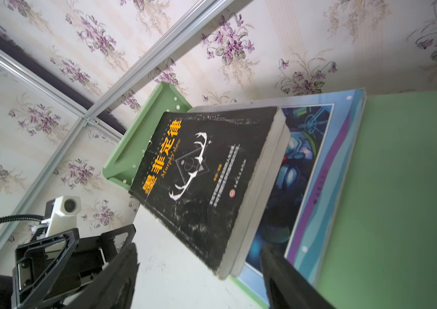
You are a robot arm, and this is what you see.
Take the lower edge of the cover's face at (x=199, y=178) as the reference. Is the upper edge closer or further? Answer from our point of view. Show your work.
Normal (right, down, forward): [-0.58, -0.43, -0.69]
Result: Further.
